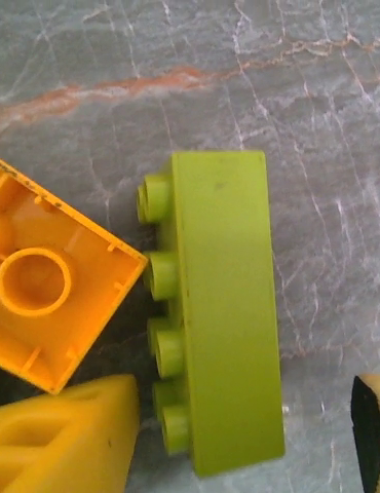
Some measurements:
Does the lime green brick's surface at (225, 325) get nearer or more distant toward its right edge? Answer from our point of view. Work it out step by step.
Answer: Normal (right, down, forward): x=0.15, y=0.03, z=-0.99
Result: More distant
